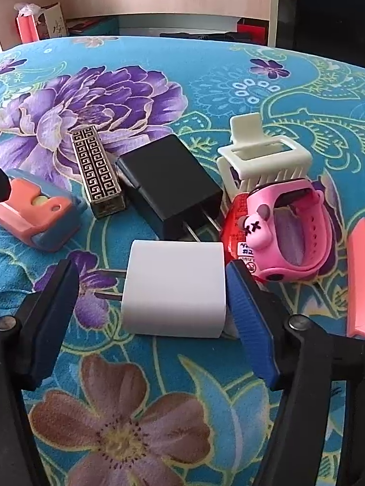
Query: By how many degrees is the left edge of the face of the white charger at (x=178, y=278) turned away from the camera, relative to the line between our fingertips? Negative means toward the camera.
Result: 5
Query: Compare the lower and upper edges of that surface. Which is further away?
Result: the upper edge
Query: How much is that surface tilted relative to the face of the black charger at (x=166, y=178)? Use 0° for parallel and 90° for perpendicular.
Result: 11°
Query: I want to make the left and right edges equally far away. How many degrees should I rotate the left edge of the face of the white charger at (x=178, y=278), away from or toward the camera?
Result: 0°
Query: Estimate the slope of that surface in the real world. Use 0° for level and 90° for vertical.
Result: 3°
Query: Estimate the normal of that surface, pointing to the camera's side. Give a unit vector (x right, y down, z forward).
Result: x=0.00, y=-0.59, z=-0.81
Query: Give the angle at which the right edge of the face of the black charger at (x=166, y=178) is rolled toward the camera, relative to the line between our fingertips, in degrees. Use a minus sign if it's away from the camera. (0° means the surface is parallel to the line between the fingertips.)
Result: 3
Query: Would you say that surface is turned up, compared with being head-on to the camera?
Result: yes
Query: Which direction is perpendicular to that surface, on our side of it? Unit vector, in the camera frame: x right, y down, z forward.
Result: x=0.04, y=-0.43, z=-0.90
